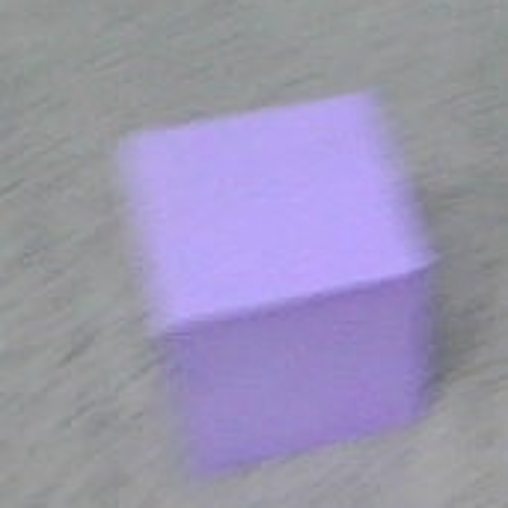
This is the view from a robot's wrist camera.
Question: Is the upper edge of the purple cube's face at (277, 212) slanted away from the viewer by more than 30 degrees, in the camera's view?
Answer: Yes.

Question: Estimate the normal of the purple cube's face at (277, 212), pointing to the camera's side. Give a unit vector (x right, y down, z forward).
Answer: [-0.11, -0.67, -0.73]

